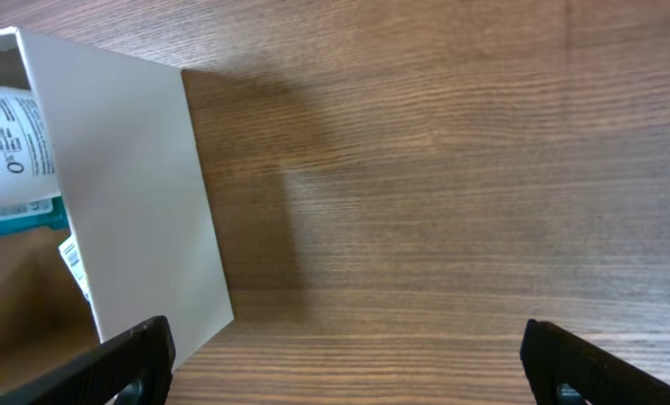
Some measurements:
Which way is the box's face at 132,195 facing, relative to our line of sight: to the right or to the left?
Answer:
To the right
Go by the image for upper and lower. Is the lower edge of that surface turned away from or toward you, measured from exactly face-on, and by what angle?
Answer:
Toward me by 11°
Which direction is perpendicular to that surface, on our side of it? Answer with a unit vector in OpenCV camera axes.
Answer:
[0.95, -0.13, -0.28]
